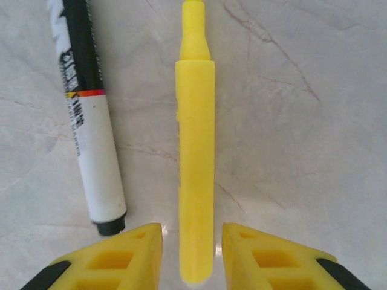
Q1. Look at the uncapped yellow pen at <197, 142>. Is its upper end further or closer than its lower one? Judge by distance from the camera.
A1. Closer

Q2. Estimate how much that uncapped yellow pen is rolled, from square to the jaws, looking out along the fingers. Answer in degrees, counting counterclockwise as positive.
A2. 1

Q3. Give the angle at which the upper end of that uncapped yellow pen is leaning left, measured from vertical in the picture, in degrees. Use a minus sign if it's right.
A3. 1

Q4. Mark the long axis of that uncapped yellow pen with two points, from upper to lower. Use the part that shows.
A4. <194, 0> and <199, 283>

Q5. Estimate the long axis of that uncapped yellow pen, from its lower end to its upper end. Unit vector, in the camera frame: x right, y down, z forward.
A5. x=-0.02, y=-0.98, z=-0.22

